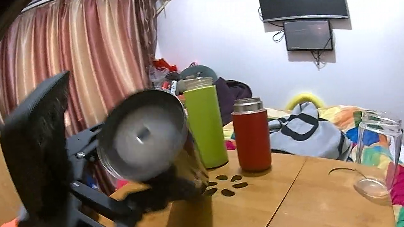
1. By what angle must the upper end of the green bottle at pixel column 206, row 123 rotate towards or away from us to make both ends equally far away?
turn it 9 deg away from us
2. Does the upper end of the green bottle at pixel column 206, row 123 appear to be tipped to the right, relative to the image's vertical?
no
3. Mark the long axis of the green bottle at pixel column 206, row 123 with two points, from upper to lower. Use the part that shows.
column 198, row 78 and column 215, row 168
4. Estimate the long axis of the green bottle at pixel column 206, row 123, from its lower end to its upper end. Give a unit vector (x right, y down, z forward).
(-0.19, -0.98, -0.09)
